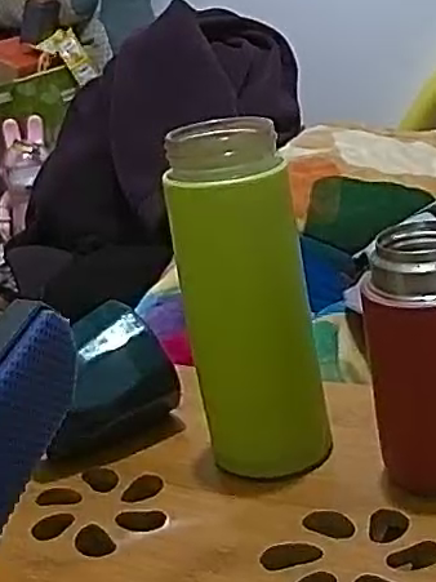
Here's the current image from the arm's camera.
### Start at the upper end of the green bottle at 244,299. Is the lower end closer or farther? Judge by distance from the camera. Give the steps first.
Ends: lower 279,477; upper 216,119
Axis, upper to lower (right, down, forward): (0.16, 0.92, 0.35)
Result: farther

